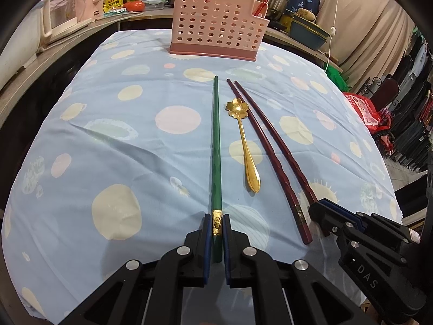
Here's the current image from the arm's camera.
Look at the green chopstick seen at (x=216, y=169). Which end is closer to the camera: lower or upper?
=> lower
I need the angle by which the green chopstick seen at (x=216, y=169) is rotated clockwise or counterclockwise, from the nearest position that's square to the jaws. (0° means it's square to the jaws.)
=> 0°
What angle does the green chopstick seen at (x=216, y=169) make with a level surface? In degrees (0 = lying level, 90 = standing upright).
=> 1°
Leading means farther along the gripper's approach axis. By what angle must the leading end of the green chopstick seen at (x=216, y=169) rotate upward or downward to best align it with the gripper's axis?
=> turn it down by 46°
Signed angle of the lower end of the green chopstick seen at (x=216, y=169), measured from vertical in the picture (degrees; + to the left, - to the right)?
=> 0
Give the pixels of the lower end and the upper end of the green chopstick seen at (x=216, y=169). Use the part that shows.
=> (x=217, y=262) and (x=215, y=76)
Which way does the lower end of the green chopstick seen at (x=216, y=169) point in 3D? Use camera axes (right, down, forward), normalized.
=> x=0.01, y=0.84, z=-0.55
